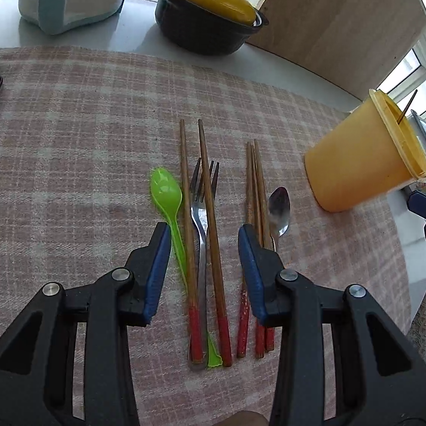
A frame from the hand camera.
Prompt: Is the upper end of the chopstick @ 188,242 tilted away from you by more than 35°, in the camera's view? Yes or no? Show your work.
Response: Ends: upper 182,119; lower 198,363
Axis, lower to upper (right, down, forward): [-0.10, -0.95, 0.31]
Result: No.

